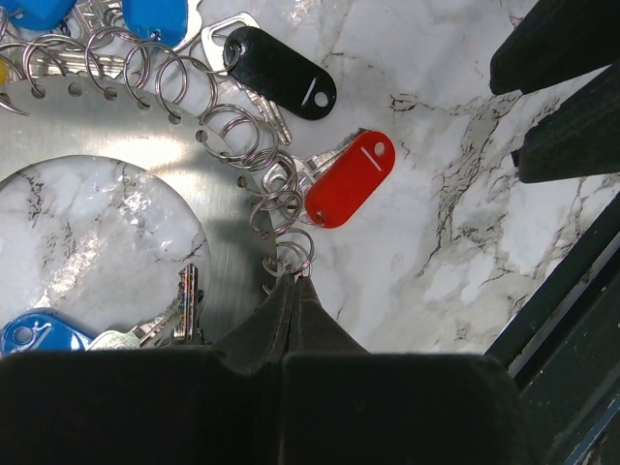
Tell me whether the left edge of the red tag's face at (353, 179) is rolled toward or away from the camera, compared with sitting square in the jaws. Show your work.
Normal (right, down, forward): x=0.24, y=0.11, z=-0.96
Line between the fingertips: x=1.00, y=0.00, z=-0.01
Result: toward

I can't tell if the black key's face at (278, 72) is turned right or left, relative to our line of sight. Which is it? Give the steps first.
Normal (right, down, forward): x=0.25, y=0.14, z=-0.96
Result: right

